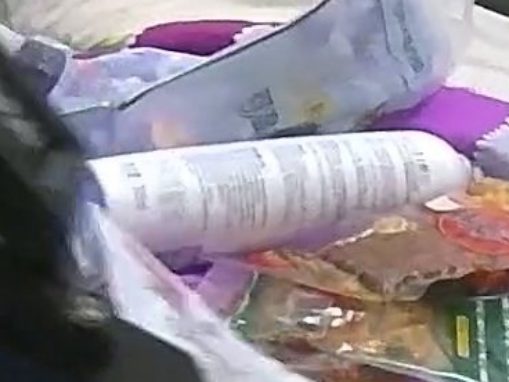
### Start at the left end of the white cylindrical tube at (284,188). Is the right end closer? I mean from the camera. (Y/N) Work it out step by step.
Ends: right (472,161); left (98,227)
Axis, left to right (right, down, forward): [0.85, -0.14, 0.50]
Result: N

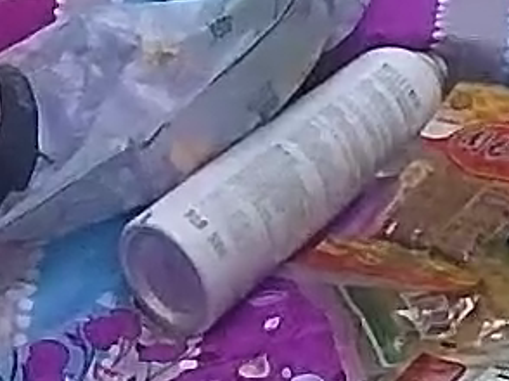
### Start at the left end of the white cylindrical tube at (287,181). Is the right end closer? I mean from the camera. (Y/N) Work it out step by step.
Ends: right (436,61); left (144,306)
Axis, left to right (right, down, forward): [0.62, -0.49, 0.61]
Result: N

